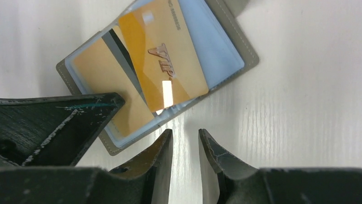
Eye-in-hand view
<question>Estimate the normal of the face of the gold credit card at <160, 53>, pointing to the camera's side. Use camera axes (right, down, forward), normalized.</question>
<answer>(-0.24, 0.06, -0.97)</answer>
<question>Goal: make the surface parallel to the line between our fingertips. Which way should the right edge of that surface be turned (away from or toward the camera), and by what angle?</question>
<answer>Turn it away from the camera by 12 deg</answer>
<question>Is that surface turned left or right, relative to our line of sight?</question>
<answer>Left</answer>
